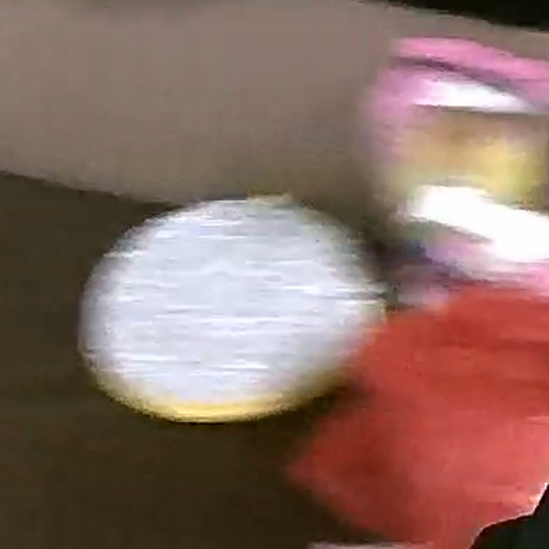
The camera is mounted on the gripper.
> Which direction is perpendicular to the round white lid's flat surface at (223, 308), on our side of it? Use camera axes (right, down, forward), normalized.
(-0.11, -0.69, -0.71)
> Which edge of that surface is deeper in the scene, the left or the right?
the left edge
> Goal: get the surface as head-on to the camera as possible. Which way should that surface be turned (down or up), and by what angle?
turn it 43 deg down
